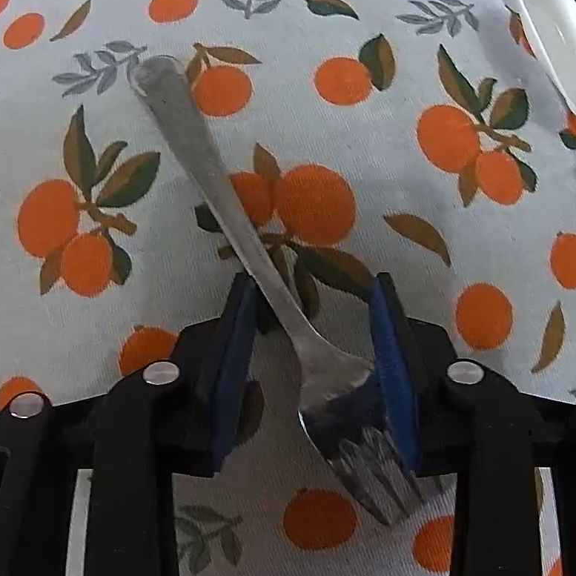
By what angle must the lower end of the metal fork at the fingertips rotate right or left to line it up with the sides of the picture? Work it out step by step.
Ends: lower x=411, y=513; upper x=151, y=56
Result: turn it 30 degrees left
